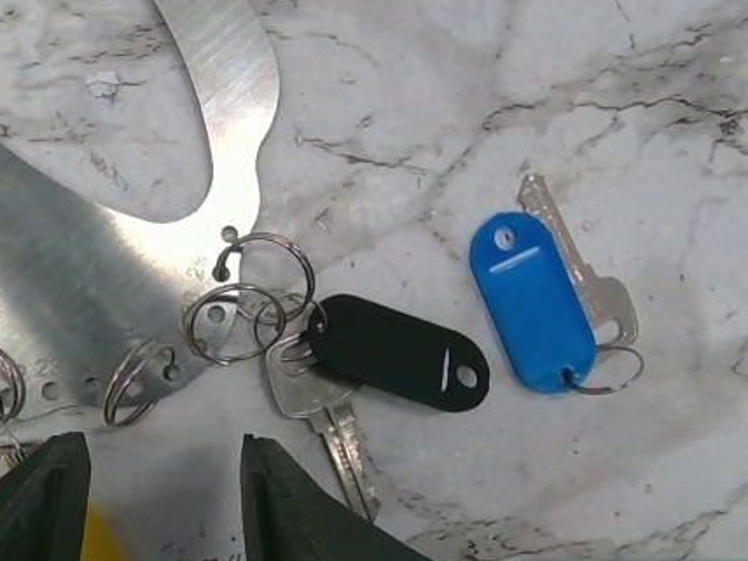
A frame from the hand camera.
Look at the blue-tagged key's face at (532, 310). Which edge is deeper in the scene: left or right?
Right.
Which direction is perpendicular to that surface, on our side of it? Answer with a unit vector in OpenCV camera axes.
(0.25, -0.09, -0.96)
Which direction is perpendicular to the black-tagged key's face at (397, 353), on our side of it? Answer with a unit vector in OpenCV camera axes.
(0.39, -0.21, -0.90)
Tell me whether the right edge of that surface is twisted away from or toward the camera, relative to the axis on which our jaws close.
Away.
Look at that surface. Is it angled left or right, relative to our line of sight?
Right.
